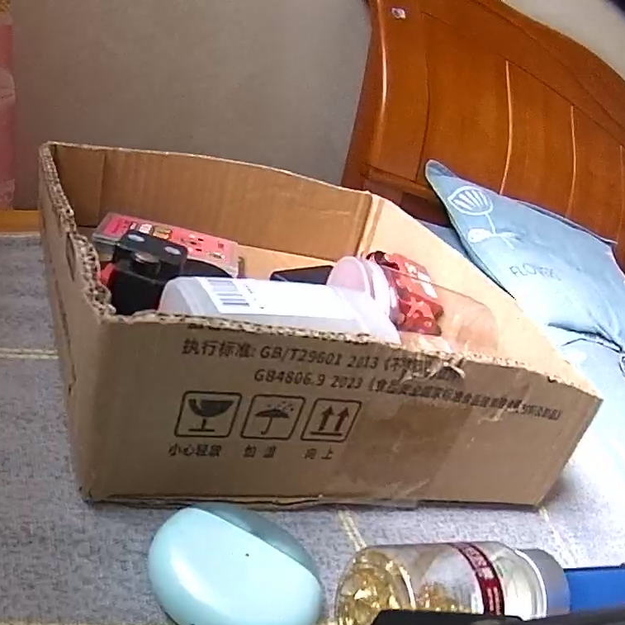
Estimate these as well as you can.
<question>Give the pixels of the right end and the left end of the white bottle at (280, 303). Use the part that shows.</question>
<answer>(400, 321) and (159, 293)</answer>
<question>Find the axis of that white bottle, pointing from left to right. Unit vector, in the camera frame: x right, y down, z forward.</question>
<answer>x=0.87, y=0.07, z=0.49</answer>
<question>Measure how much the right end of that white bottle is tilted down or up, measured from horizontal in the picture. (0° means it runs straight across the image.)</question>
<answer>down by 7°</answer>
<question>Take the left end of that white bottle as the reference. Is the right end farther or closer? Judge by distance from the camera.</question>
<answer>farther</answer>
